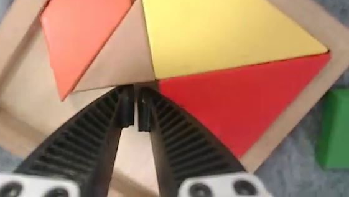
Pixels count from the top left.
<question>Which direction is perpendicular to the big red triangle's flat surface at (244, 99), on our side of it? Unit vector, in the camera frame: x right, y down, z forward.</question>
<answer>[0.07, 0.41, -0.91]</answer>
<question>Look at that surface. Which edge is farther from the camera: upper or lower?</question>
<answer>Lower.</answer>
